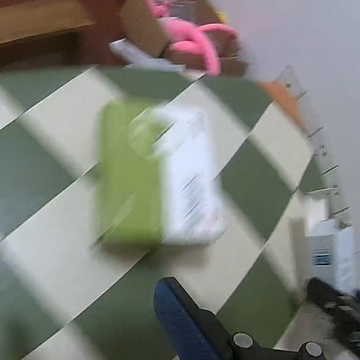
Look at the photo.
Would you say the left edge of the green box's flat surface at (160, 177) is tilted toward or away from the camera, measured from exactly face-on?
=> Toward.
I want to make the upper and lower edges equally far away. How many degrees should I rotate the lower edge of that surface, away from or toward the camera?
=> Turn it 22 degrees away from the camera.
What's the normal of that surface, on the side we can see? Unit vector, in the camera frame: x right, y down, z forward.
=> [0.38, -0.35, -0.86]
